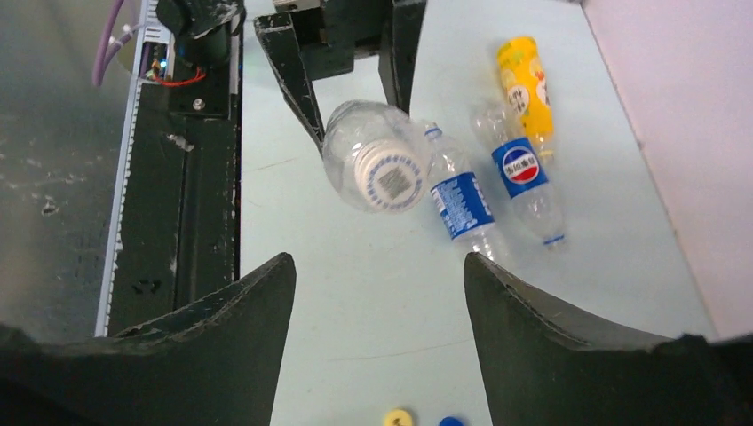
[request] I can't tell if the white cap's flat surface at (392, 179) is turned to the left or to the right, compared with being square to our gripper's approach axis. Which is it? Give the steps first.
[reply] Normal (right, down, forward): [0.14, 0.33, -0.94]
Fingers: [0.00, -0.77, 0.64]
Result: right
